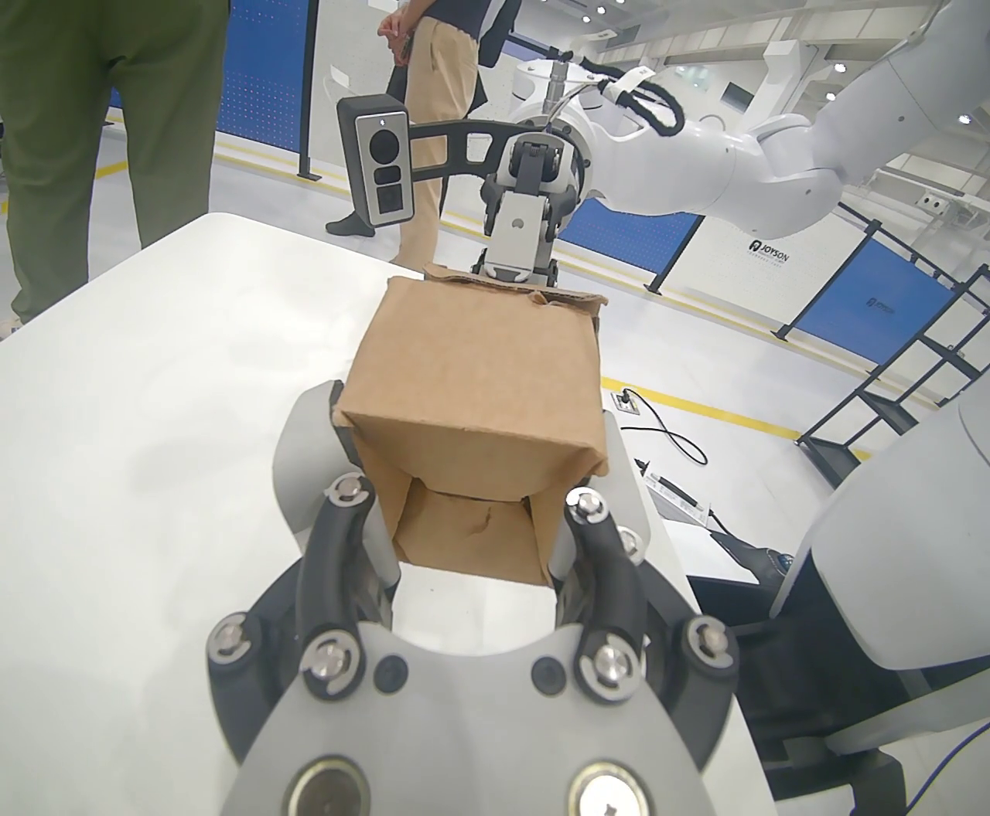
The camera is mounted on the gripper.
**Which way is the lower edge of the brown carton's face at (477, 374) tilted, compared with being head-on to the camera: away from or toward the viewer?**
Toward the viewer

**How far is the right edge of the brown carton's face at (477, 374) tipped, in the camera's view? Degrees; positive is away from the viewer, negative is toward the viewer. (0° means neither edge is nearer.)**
4

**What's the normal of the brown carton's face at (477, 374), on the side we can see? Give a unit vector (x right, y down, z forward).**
(0.10, -0.57, -0.82)

